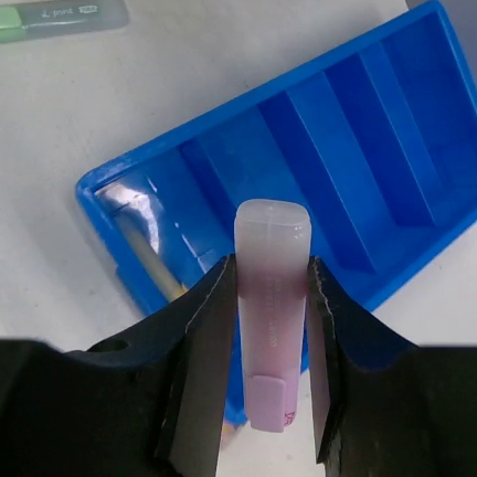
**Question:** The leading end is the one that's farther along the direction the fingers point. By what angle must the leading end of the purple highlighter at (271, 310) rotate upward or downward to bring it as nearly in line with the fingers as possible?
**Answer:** Turn it 70° down

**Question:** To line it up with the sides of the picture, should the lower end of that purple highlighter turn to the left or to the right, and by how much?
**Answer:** 0°

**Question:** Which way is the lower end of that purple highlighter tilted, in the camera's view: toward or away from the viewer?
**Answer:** Away

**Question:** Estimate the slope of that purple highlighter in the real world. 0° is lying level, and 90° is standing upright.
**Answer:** 27°

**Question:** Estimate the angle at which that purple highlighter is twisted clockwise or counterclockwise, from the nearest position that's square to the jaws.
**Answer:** 1° CW

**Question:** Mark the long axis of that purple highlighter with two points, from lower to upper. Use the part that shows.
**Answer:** (272, 431) and (271, 200)

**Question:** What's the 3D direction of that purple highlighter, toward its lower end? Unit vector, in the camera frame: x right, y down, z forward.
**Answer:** x=0.04, y=0.83, z=0.55

